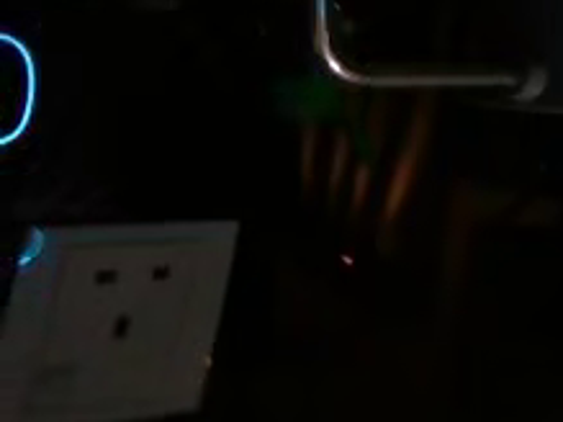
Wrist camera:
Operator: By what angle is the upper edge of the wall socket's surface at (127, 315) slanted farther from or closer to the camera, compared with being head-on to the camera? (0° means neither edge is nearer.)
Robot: 15° closer to the camera
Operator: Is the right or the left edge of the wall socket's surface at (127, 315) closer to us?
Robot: The left edge
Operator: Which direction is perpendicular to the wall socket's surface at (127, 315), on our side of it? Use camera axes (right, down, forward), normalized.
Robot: [0.28, 0.18, -0.94]
